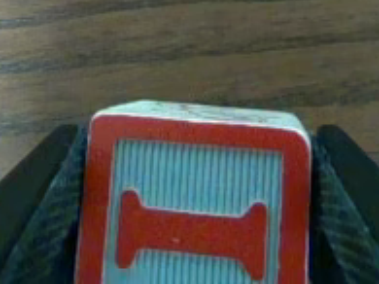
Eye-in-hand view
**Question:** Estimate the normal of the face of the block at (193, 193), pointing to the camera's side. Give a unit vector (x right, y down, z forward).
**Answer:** x=-0.06, y=0.13, z=-0.99

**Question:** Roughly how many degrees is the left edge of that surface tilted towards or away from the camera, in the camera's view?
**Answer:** Away by 3 deg.

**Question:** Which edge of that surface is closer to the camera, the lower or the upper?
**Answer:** Upper.

